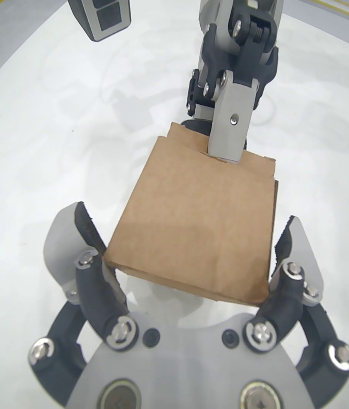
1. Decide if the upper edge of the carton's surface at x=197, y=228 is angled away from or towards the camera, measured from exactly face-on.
Away
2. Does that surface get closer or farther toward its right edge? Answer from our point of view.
Farther
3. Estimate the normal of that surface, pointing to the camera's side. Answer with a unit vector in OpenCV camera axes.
(0.09, -0.43, -0.90)
